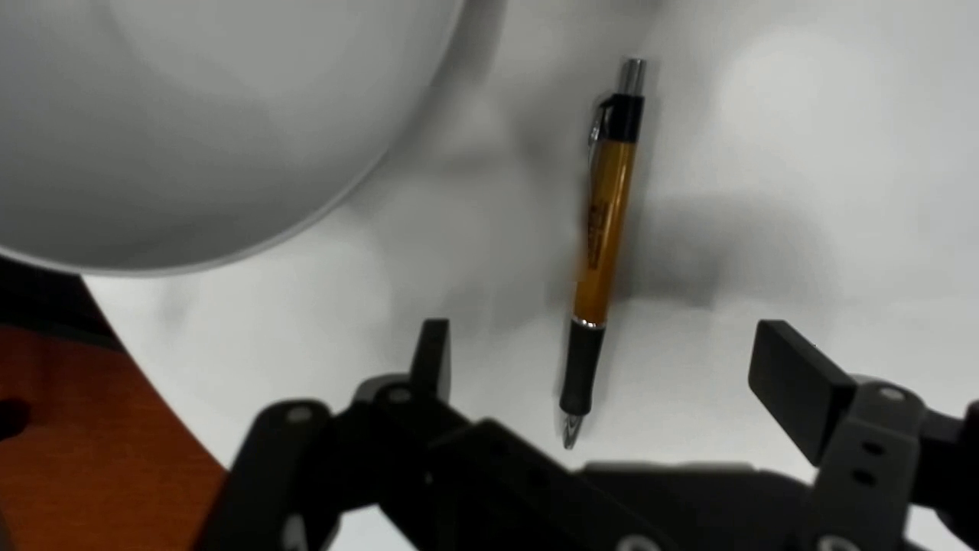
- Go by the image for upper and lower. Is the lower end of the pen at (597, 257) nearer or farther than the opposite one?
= farther
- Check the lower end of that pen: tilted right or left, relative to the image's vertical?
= left
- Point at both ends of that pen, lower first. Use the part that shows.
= (569, 449) and (628, 58)
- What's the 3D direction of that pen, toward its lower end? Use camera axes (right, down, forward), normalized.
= [-0.08, 0.94, 0.33]
